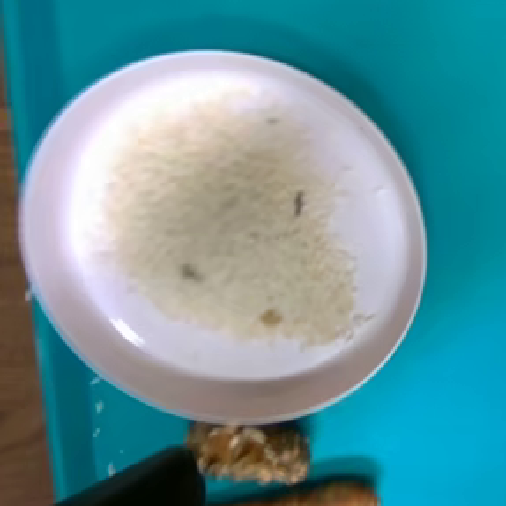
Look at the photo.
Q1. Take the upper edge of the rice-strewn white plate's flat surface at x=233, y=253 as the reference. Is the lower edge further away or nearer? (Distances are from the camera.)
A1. further away

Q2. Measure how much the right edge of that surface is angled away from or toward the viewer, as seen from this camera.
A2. 13 degrees toward the viewer

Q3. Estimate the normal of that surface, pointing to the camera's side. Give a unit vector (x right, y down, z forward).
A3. [-0.19, 0.26, -0.95]

